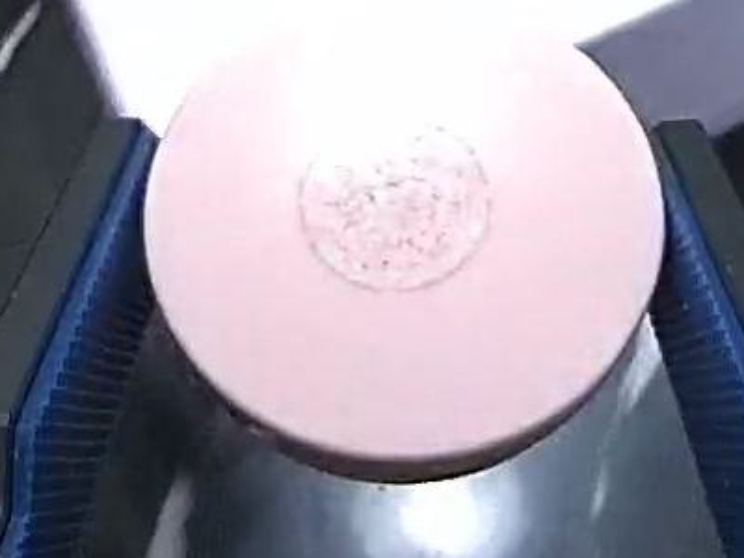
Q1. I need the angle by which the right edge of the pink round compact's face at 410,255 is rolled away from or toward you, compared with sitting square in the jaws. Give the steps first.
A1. Normal (right, down, forward): [-0.05, -0.30, -0.95]
Line between the fingertips: [1.00, 0.01, -0.02]
Result: 2 degrees toward

